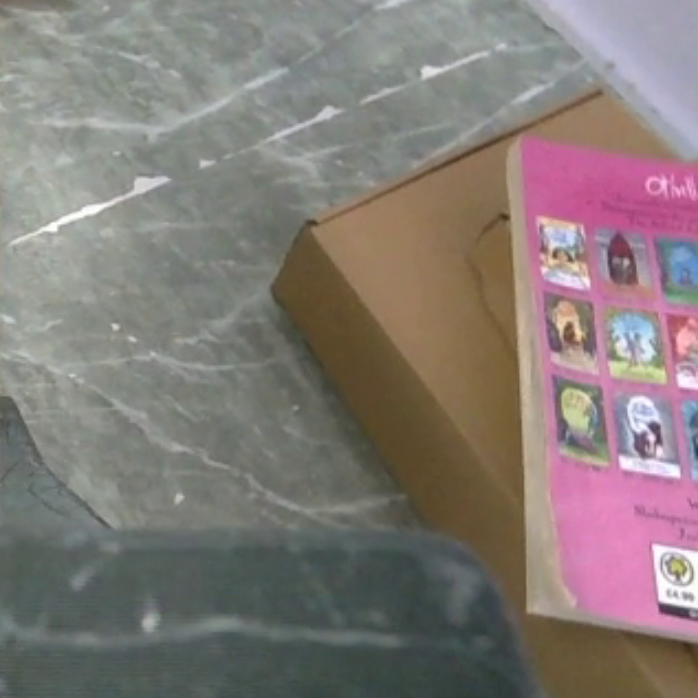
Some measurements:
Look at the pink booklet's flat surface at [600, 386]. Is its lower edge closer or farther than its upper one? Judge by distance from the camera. closer
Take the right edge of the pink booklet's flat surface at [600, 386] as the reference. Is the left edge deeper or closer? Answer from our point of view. closer
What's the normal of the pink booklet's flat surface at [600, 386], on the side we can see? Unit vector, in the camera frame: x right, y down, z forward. [0.34, -0.40, -0.85]
